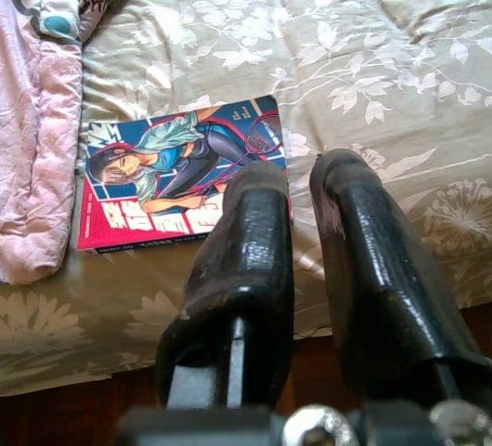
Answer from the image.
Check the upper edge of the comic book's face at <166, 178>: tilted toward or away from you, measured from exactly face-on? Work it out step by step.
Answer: Normal (right, down, forward): (-0.17, -0.40, -0.90)
Result: Away from me.
